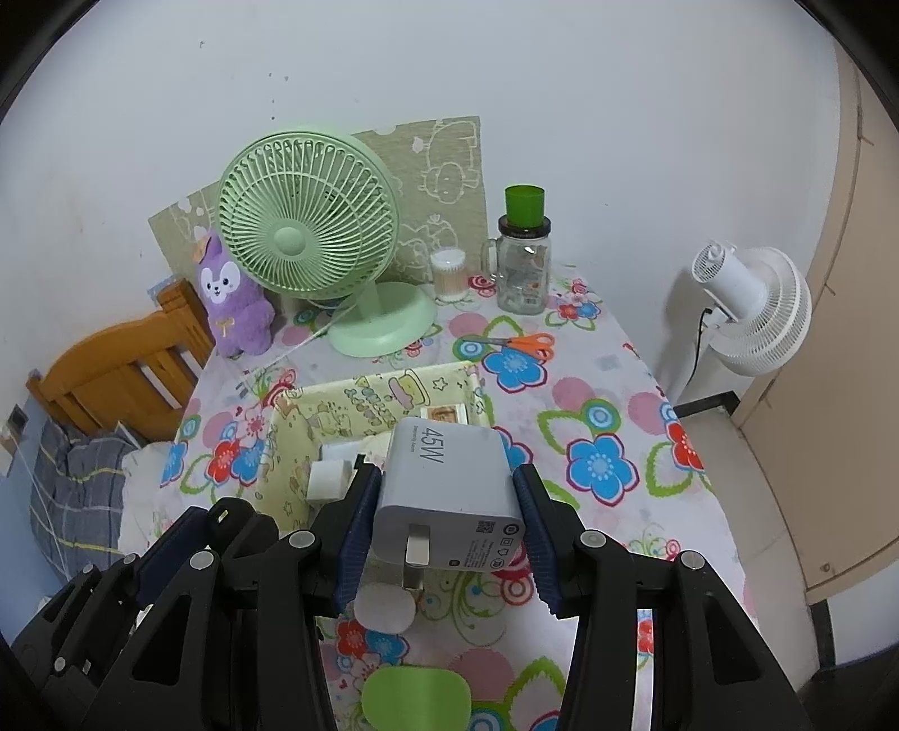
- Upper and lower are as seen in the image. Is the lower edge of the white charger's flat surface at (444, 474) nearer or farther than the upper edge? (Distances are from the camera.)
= nearer
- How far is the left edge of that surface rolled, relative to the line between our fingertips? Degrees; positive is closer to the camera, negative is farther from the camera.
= 9
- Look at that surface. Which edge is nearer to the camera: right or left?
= the left edge
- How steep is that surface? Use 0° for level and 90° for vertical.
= 27°
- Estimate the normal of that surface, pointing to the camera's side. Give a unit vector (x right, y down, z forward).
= x=0.16, y=-0.91, z=-0.38
